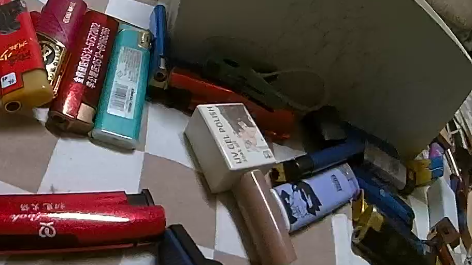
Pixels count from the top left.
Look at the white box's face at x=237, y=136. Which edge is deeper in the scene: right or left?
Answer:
The right edge
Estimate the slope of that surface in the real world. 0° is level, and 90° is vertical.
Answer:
4 degrees
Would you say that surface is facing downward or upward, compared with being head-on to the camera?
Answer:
Up
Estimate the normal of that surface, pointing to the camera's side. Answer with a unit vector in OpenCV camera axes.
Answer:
x=0.46, y=-0.62, z=-0.63
